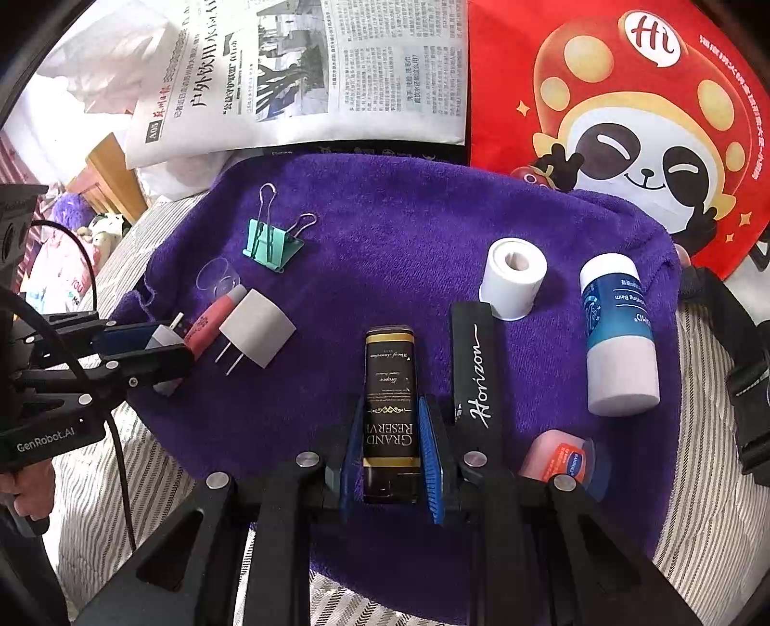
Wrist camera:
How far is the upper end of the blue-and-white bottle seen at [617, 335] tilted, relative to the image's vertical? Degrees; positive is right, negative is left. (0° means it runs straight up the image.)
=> -6
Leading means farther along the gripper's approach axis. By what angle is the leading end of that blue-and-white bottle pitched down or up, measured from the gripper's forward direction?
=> 47° up.
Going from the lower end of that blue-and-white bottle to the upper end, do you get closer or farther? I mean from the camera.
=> Farther.
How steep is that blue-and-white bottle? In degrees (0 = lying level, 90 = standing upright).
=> 1°.
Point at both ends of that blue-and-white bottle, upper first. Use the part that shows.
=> [602, 254] and [620, 417]
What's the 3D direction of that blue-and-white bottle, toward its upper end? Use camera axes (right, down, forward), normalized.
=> (0.28, -0.83, 0.48)
